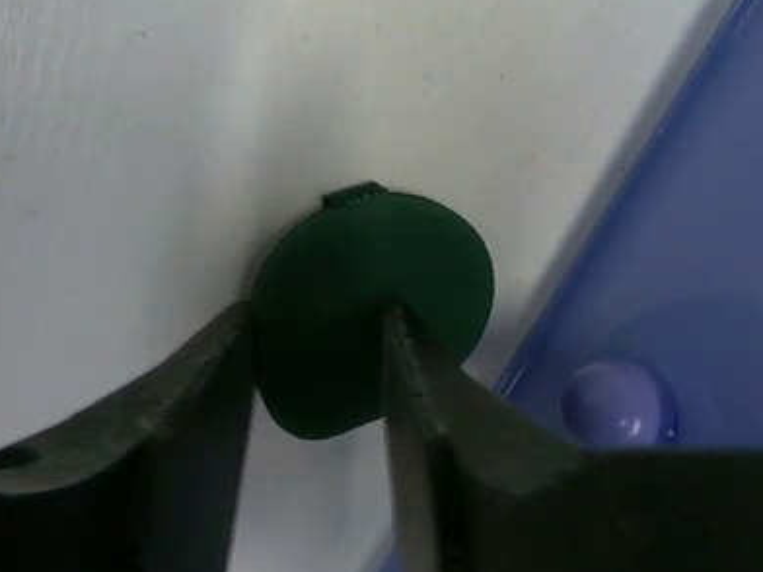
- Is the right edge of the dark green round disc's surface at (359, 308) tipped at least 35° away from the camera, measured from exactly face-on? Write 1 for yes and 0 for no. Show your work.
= Normal (right, down, forward): (0.26, 0.49, -0.83)
Result: 0
